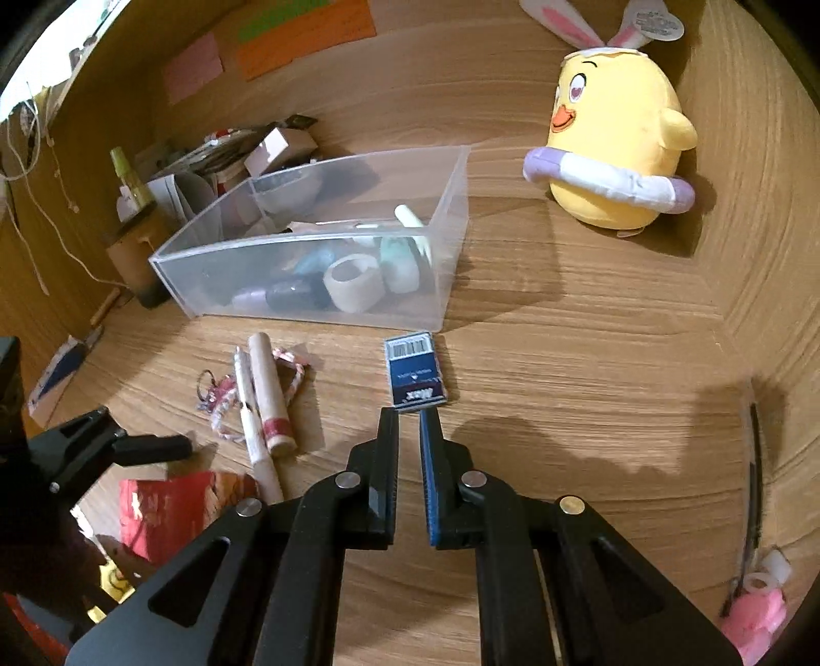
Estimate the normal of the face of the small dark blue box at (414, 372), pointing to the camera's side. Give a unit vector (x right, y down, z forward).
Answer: [-0.19, -0.66, -0.72]
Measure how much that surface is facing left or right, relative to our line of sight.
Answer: 13° left.
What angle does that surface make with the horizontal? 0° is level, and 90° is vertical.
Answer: 2°.
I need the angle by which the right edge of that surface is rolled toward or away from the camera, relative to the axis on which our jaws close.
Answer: 12° toward.
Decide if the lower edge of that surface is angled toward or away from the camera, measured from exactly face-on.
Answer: Toward.
